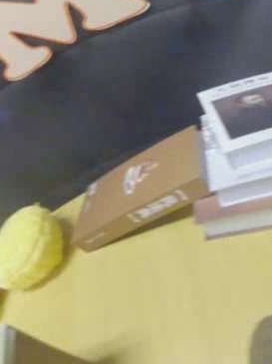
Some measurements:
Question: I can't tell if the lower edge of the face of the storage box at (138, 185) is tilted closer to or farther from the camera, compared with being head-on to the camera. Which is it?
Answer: Closer.

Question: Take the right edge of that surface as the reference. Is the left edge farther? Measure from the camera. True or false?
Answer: True.

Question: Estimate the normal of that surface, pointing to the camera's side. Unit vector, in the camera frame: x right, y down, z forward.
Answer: [-0.66, -0.64, -0.40]

